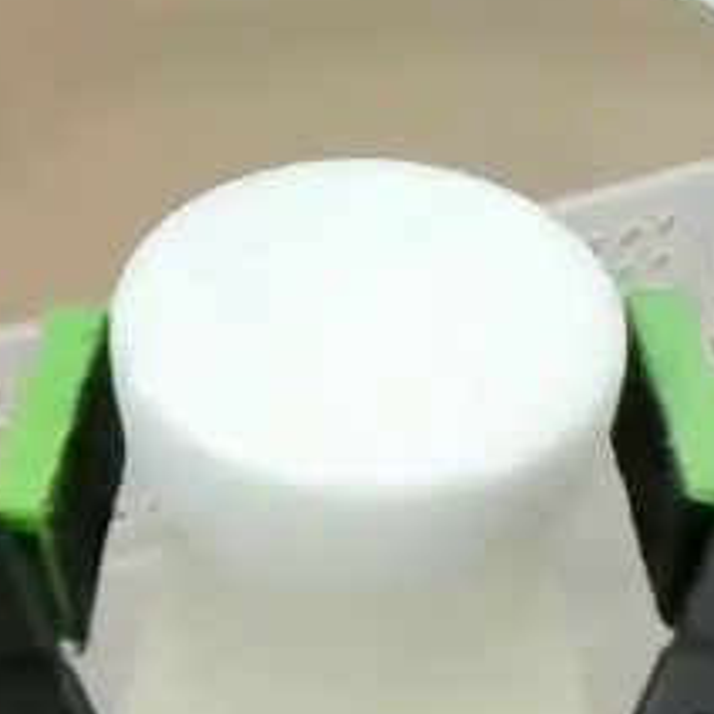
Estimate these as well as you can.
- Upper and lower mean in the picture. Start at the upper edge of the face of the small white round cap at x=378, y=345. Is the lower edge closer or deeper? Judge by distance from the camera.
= Closer.
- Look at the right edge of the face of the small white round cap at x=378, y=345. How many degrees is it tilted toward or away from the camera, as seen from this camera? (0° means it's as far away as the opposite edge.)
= 1° toward the camera.
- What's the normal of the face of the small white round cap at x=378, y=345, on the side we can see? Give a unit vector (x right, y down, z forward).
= x=-0.02, y=-0.77, z=-0.63
